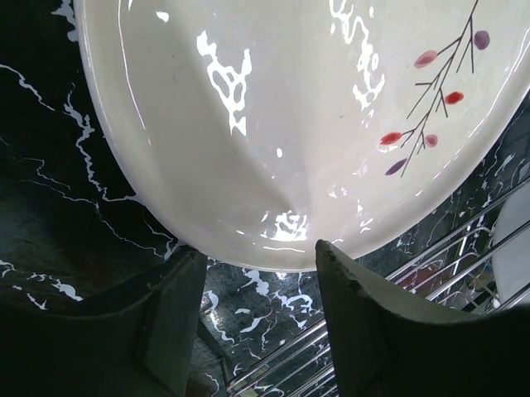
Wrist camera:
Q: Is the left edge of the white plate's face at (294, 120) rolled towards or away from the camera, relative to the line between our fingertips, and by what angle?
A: 27° towards the camera
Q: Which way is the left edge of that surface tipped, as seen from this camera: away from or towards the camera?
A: towards the camera
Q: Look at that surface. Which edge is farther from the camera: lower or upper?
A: the lower edge
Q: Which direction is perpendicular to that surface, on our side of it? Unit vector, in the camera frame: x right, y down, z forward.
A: (0.45, 0.51, -0.73)
